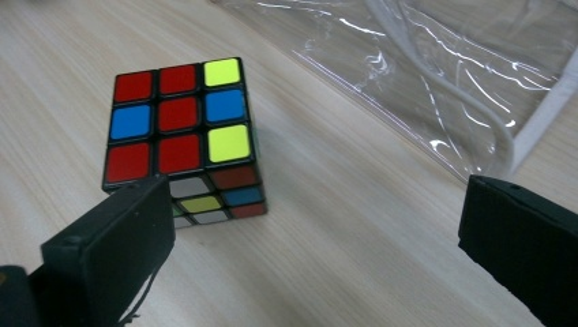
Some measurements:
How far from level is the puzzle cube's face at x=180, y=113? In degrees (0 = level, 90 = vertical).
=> 1 degree
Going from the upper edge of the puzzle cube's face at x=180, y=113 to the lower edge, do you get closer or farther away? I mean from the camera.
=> Closer
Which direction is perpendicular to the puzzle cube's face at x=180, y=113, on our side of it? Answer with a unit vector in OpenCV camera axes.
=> [-0.04, -0.45, -0.89]
